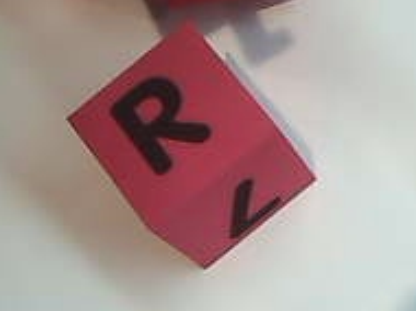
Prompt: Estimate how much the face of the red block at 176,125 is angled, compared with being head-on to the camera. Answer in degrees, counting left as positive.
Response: 23

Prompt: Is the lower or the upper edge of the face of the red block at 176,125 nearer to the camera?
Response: lower

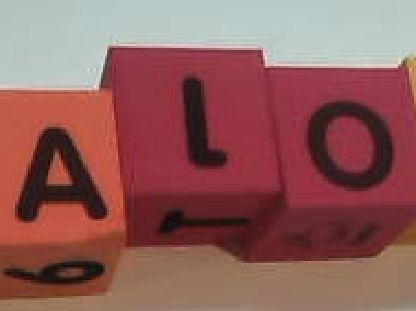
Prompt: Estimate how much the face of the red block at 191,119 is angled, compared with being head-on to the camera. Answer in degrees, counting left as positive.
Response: -14

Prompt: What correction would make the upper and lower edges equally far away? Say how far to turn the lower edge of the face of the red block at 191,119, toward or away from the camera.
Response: turn it away from the camera by 28 deg

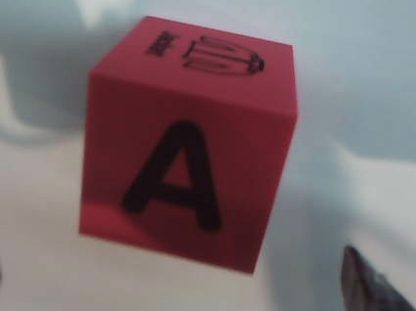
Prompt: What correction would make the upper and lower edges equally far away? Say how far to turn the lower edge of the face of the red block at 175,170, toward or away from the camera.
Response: turn it toward the camera by 35 deg

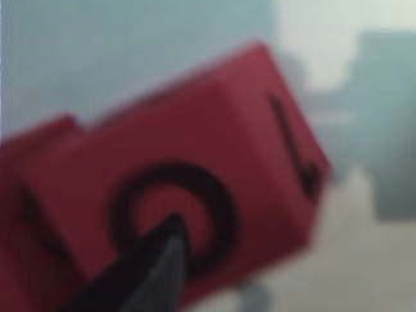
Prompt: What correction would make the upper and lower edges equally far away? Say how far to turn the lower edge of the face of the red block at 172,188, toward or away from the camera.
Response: turn it toward the camera by 22 deg

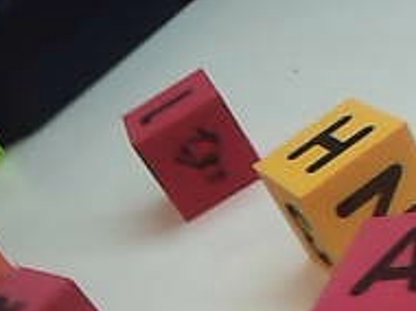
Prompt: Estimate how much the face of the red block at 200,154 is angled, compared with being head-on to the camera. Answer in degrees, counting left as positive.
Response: -9

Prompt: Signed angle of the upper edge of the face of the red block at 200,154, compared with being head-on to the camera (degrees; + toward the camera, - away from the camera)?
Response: 18

